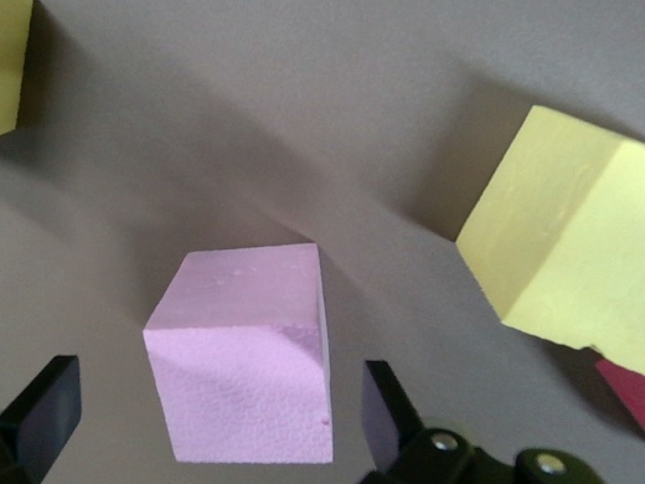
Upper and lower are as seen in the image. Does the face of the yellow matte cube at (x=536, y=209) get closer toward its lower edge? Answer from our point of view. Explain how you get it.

Normal (right, down, forward): x=-0.92, y=-0.34, z=-0.17
Result: yes

